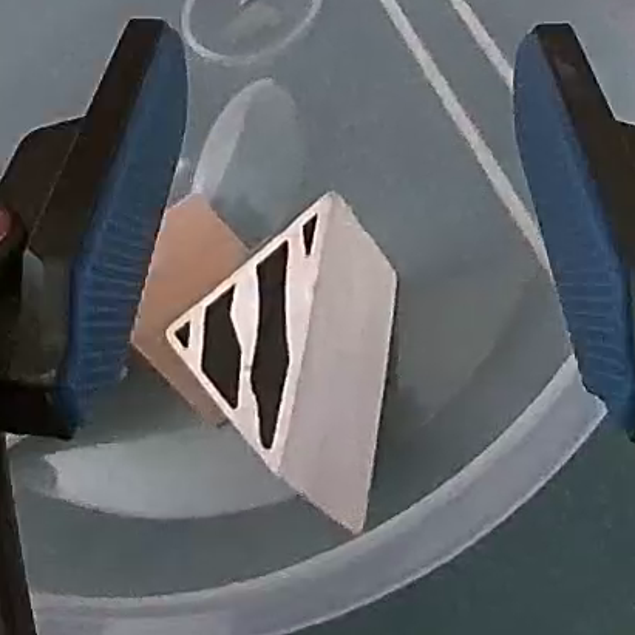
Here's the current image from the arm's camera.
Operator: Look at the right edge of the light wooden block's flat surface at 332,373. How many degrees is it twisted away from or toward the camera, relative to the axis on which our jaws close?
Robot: 63° away from the camera
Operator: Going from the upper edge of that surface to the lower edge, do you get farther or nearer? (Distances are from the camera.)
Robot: nearer
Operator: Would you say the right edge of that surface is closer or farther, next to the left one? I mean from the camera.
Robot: farther
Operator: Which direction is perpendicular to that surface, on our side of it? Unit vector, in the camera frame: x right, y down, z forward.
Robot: [0.89, -0.10, -0.46]
